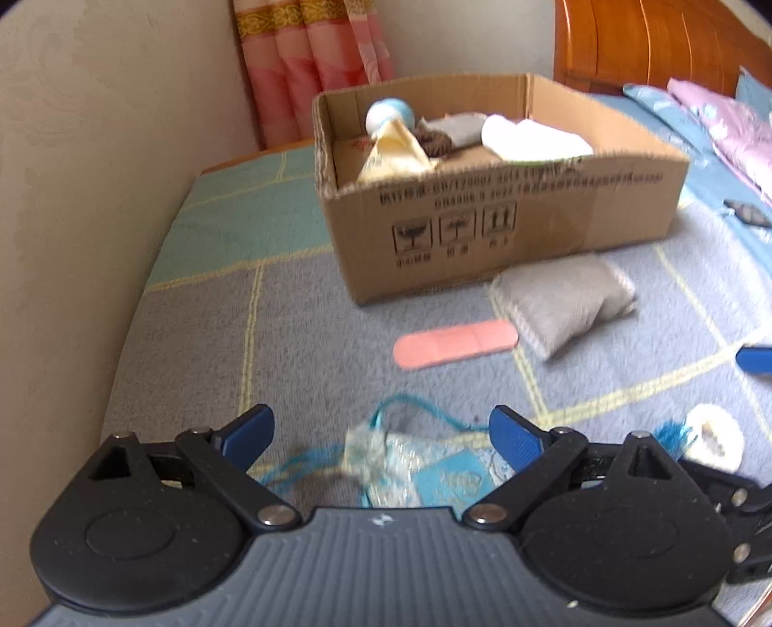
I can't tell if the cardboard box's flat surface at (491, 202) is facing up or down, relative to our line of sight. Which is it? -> down
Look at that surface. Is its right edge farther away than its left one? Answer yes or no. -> yes
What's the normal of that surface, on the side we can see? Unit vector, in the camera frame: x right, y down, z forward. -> [0.21, 0.73, -0.66]
